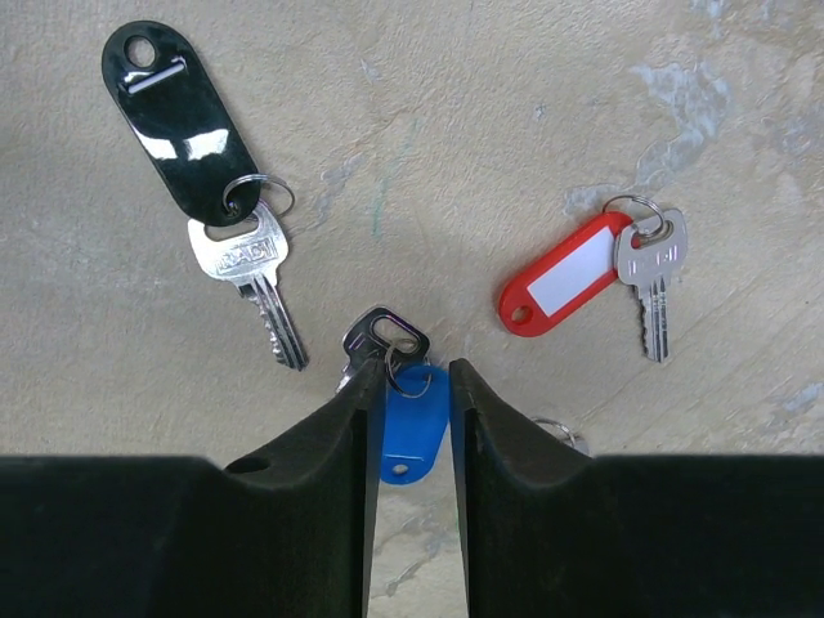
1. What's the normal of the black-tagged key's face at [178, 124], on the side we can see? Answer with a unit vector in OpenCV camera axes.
x=0.12, y=0.33, z=-0.94
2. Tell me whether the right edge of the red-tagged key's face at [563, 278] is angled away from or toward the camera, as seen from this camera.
away
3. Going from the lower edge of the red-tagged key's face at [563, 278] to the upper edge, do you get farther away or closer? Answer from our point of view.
closer
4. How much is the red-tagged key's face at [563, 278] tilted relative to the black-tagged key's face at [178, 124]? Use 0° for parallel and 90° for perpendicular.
7°
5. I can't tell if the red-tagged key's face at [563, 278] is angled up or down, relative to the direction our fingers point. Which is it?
up
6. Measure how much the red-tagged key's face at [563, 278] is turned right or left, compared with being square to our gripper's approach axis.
14° right
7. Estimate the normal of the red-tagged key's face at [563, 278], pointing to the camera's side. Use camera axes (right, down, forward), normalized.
x=0.20, y=0.40, z=-0.90
